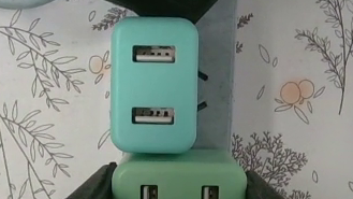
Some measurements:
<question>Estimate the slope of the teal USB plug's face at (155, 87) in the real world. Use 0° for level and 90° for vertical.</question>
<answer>1°</answer>
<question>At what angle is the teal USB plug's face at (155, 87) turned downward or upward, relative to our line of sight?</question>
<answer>up by 2°</answer>
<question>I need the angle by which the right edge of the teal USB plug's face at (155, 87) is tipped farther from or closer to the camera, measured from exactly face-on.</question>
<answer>closer by 3°</answer>
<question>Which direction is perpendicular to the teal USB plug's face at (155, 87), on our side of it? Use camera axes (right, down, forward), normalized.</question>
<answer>x=0.00, y=0.00, z=-1.00</answer>
